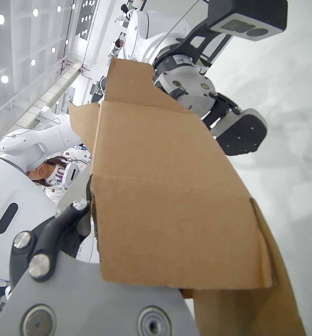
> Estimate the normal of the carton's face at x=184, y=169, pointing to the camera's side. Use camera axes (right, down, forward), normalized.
[0.29, -0.64, -0.71]
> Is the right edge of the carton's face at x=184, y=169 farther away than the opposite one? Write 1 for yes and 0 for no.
1
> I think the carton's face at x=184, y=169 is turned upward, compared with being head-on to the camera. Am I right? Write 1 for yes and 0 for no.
1
